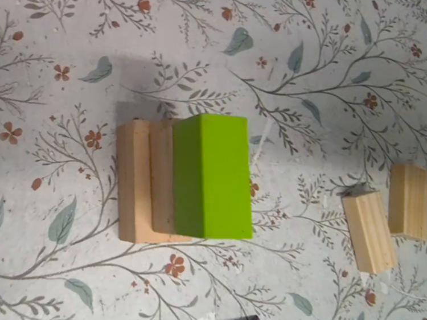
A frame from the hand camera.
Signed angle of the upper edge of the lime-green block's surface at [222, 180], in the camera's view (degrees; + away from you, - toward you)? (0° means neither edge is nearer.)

5

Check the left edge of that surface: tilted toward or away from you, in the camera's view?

Toward me

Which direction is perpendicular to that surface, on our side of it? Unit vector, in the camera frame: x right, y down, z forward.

x=0.56, y=-0.11, z=-0.82

